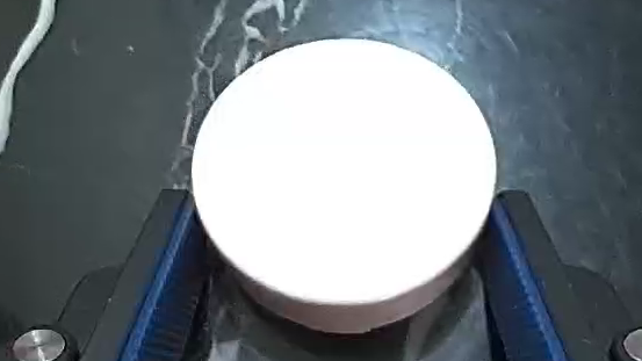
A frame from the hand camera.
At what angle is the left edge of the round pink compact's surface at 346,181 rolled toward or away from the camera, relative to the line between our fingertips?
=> 1° away
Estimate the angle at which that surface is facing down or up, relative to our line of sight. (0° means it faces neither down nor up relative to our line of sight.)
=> 23° up
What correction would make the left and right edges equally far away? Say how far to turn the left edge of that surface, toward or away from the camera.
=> turn it 1° toward the camera
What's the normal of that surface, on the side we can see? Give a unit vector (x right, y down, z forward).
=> x=-0.04, y=-0.40, z=-0.92
